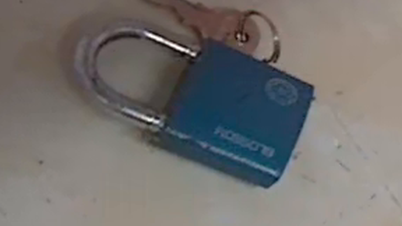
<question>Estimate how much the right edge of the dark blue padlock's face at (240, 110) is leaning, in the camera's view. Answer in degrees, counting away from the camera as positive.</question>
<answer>25</answer>
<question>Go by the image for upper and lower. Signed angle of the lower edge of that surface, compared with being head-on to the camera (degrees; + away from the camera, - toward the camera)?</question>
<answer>-27</answer>
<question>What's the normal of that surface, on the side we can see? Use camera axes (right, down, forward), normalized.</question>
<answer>x=0.36, y=-0.42, z=-0.83</answer>
